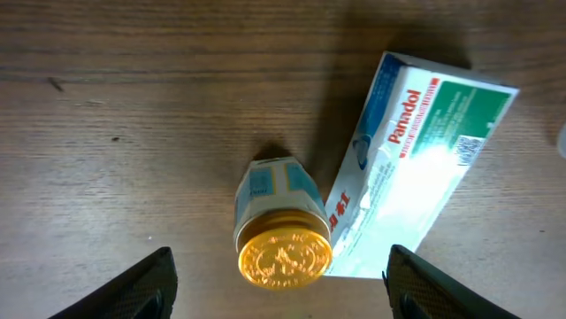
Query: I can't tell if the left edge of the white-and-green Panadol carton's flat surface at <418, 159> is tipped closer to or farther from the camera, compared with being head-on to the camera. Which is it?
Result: Closer
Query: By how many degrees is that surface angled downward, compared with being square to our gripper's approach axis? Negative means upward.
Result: 6
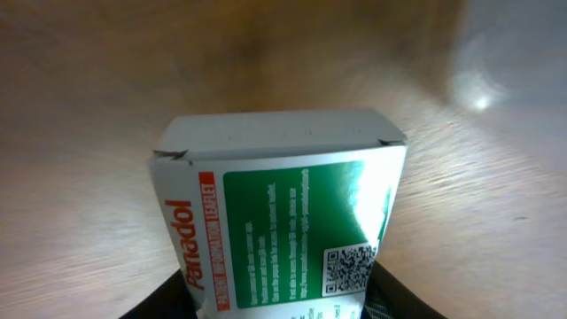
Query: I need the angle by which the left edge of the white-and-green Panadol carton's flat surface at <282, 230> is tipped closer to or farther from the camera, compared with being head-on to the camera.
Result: Closer by 9°
